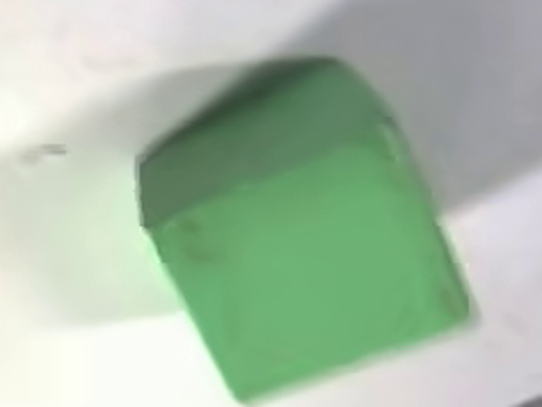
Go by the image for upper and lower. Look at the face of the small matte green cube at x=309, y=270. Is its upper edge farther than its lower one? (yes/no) no
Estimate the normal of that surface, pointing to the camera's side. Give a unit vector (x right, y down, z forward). (0.17, 0.30, -0.94)
